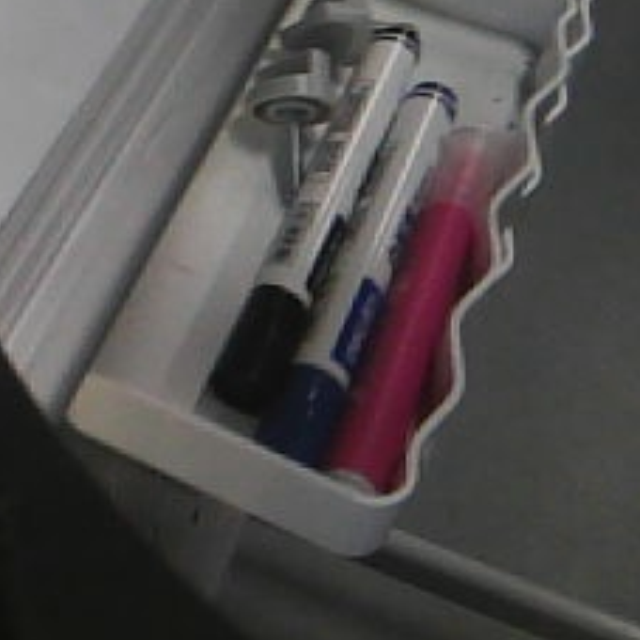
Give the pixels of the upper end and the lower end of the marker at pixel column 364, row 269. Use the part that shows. column 437, row 82 and column 291, row 458
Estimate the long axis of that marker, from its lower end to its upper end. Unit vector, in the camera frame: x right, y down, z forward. (0.30, -0.72, 0.62)
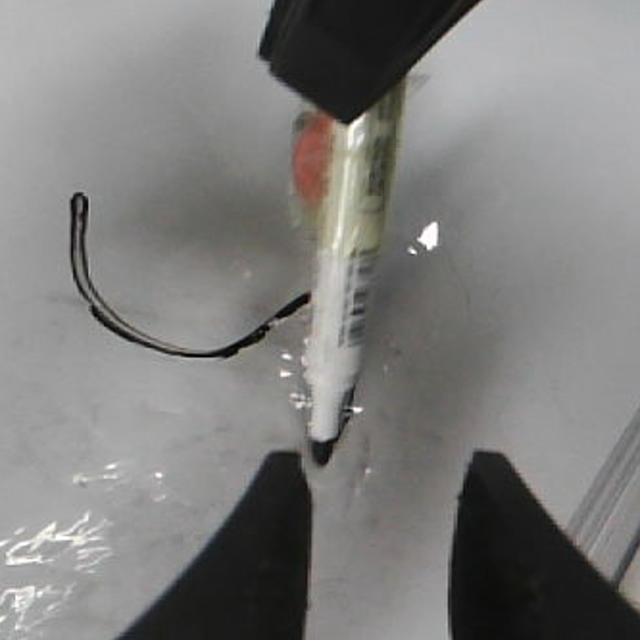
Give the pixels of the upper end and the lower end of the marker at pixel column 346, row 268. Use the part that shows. column 376, row 76 and column 315, row 463
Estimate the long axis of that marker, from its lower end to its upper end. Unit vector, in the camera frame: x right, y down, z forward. (0.13, -0.90, -0.42)
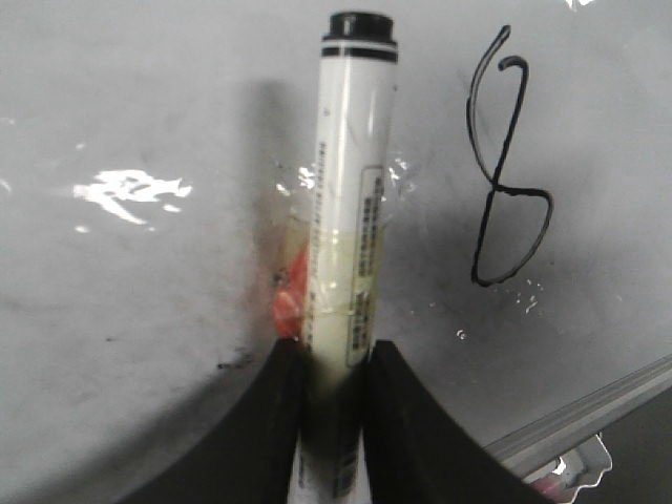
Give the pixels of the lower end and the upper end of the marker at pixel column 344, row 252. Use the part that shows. column 326, row 502 and column 361, row 12
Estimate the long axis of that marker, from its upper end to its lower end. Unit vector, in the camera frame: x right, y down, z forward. (-0.06, 0.96, 0.27)
